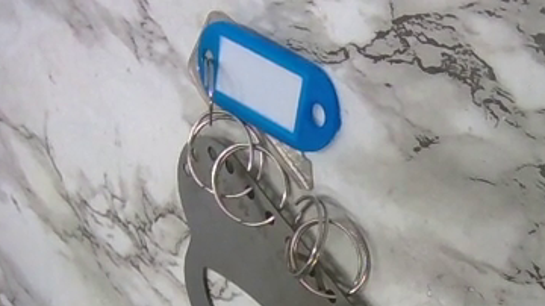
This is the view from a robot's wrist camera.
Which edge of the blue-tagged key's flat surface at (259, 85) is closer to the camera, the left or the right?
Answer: right
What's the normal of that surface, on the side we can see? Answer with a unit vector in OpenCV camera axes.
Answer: (-0.73, 0.12, -0.67)
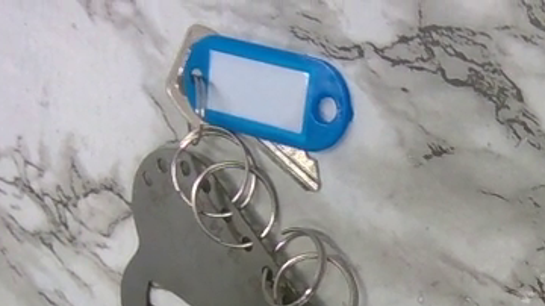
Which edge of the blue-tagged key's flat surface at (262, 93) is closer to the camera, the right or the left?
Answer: right
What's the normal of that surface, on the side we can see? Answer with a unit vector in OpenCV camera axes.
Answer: (-0.60, 0.09, -0.79)
